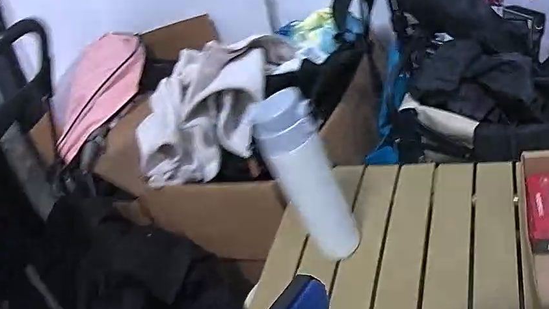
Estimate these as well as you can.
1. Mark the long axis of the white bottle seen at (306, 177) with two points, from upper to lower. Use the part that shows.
(271, 95) and (347, 256)
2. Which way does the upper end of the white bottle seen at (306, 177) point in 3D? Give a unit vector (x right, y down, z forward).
x=-0.38, y=-0.75, z=-0.54
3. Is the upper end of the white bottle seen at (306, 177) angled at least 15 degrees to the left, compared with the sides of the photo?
yes
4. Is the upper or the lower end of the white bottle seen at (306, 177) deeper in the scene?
lower
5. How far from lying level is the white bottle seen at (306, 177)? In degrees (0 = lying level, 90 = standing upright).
89 degrees
